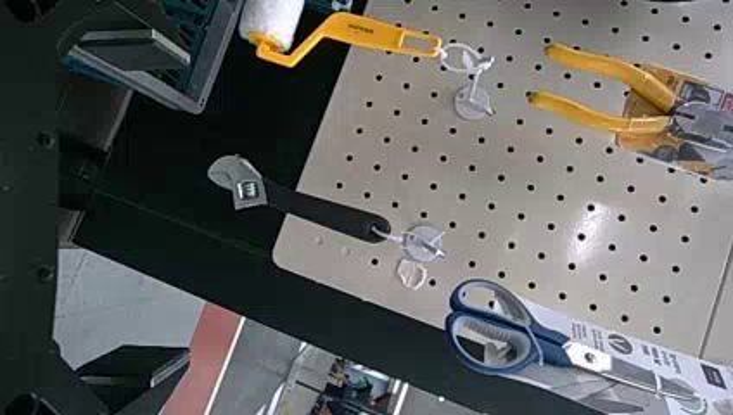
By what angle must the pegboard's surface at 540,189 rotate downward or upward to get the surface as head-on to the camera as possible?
turn it 8 degrees downward

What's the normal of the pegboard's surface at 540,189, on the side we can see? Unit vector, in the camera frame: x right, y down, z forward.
x=-0.10, y=-0.08, z=-0.99

